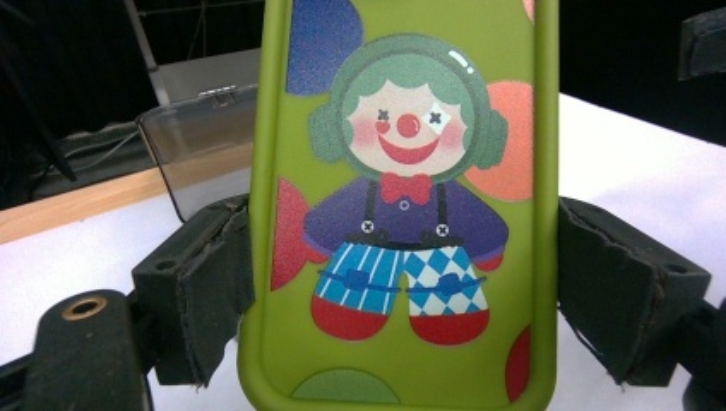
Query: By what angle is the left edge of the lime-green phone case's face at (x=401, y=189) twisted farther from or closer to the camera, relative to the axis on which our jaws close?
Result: farther by 3°
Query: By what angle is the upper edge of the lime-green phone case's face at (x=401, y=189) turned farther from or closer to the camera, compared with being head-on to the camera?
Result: farther by 7°
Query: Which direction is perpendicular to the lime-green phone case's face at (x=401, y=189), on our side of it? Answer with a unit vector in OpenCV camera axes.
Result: [-0.05, -0.07, -1.00]
